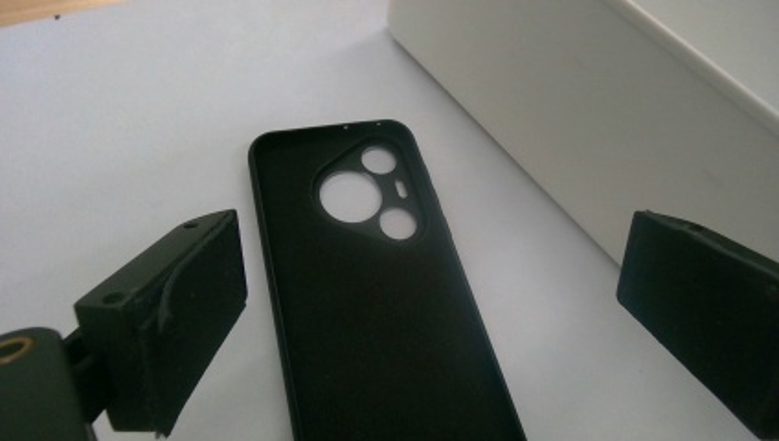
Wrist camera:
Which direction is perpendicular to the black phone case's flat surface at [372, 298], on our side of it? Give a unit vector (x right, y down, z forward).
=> x=0.17, y=-0.48, z=-0.86
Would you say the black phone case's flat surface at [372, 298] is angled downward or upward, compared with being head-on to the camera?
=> Up
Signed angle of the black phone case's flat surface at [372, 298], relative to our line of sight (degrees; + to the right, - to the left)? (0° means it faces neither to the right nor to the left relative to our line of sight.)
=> 8
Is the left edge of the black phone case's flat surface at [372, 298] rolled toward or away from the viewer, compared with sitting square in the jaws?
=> Toward
